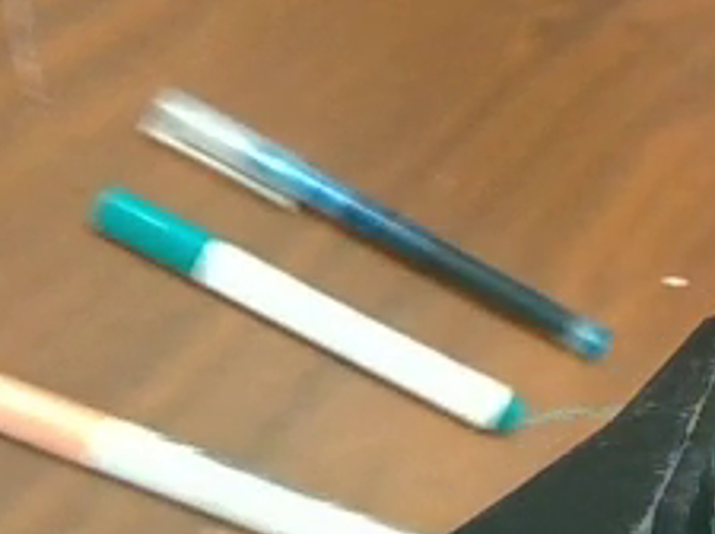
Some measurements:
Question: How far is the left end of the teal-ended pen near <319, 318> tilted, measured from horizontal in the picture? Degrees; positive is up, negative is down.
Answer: 27

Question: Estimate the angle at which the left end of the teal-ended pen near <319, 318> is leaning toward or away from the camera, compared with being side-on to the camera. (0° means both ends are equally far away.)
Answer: away by 5°

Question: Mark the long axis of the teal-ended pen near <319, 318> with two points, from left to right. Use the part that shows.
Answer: <95, 202> and <521, 422>

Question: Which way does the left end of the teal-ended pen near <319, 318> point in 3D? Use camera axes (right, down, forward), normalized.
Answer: (-0.86, -0.50, 0.07)

